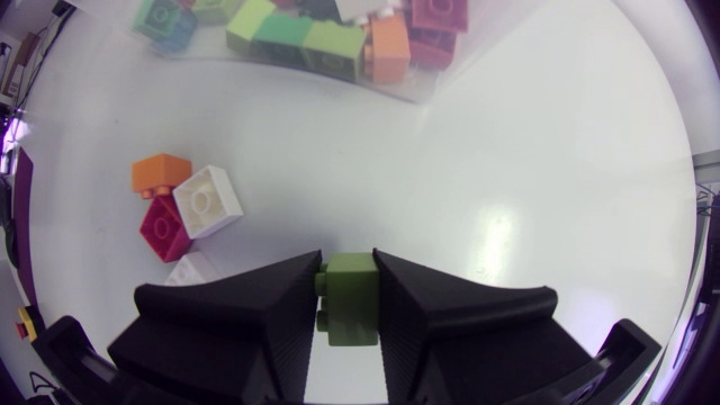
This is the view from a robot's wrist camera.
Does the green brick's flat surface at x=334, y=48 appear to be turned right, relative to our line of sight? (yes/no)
no

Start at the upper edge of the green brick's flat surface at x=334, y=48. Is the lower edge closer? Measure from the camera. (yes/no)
no

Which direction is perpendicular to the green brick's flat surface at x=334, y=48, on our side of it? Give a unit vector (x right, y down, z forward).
[-0.30, 0.95, 0.05]

